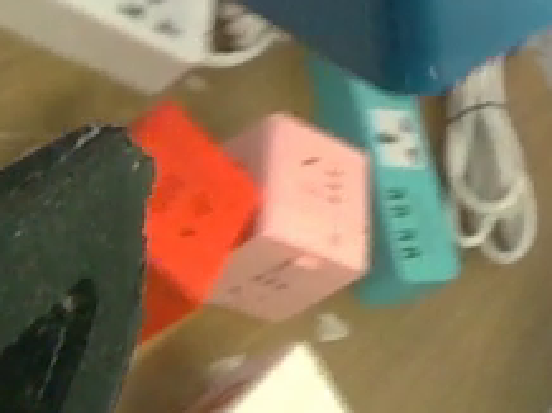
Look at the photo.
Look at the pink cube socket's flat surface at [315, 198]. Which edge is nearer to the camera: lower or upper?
The lower edge.

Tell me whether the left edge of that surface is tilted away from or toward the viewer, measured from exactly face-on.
Toward the viewer.

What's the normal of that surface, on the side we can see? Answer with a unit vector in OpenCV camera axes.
x=0.64, y=-0.36, z=-0.67

